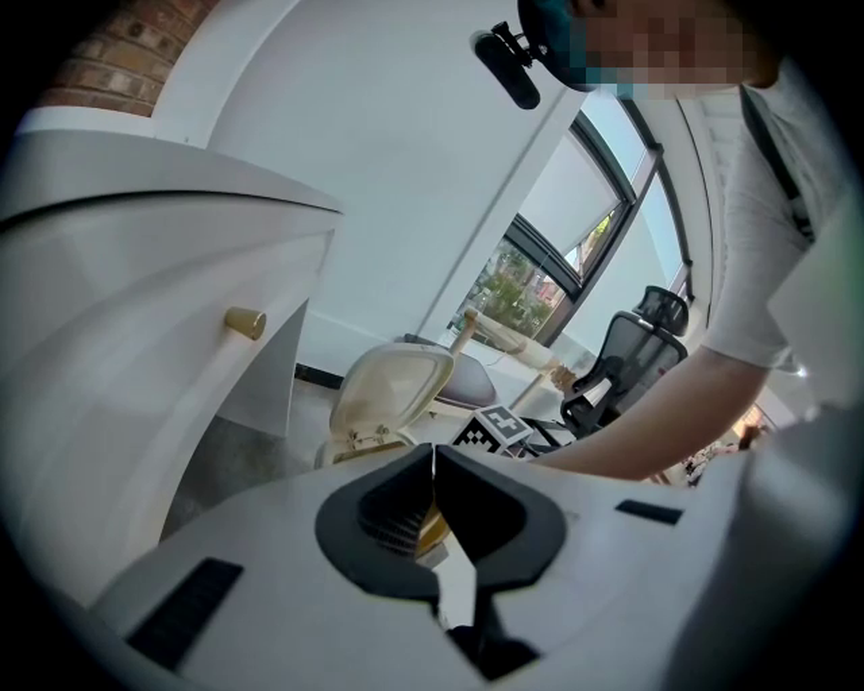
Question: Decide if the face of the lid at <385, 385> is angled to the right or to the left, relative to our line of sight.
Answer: to the right

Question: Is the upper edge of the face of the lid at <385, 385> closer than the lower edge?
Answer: yep

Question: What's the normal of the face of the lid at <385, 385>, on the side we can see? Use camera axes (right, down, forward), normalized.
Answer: x=0.49, y=0.72, z=-0.49

